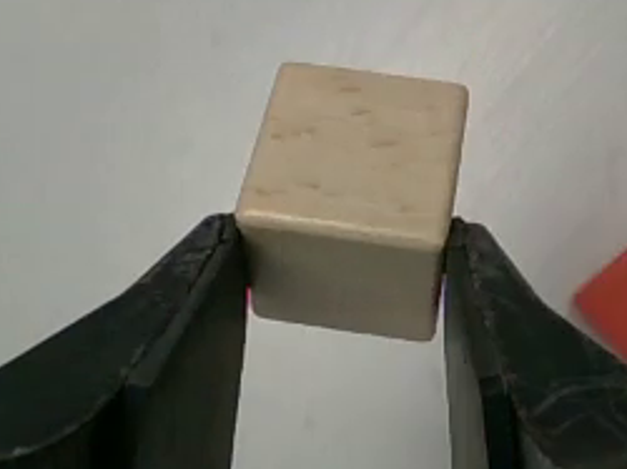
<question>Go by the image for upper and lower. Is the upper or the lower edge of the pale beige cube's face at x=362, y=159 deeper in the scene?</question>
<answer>The upper edge</answer>
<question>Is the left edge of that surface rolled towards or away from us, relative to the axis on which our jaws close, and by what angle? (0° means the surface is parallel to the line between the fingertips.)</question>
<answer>1° away from us</answer>
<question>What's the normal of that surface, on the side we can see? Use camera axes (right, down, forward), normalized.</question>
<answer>[-0.08, -0.46, -0.88]</answer>
